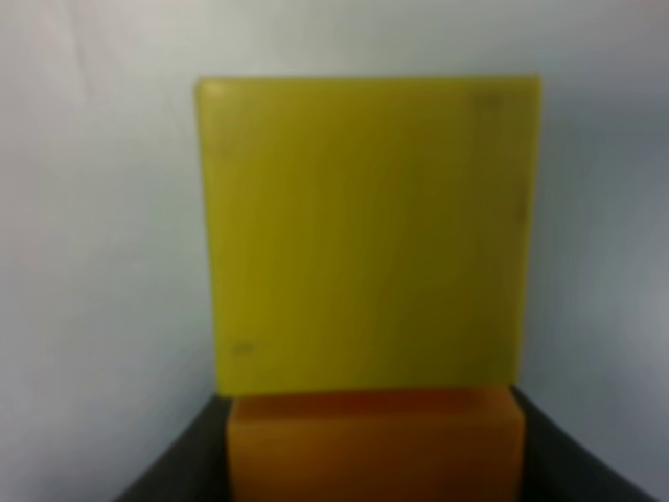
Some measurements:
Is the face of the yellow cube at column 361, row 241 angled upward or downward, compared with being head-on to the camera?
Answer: downward
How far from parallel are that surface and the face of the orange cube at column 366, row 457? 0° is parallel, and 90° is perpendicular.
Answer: 4 degrees
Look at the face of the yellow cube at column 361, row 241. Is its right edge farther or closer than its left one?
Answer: farther
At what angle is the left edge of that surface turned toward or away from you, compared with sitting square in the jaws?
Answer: 4 degrees toward me
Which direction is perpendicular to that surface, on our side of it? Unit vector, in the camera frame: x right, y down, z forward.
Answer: x=0.10, y=0.34, z=-0.94
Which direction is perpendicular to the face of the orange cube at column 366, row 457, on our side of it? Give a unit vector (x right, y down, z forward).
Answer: x=0.04, y=0.32, z=-0.95
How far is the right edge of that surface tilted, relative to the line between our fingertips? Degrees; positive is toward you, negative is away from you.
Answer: -1
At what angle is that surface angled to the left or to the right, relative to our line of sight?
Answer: 6 degrees to the right
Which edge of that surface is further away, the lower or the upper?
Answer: the lower edge
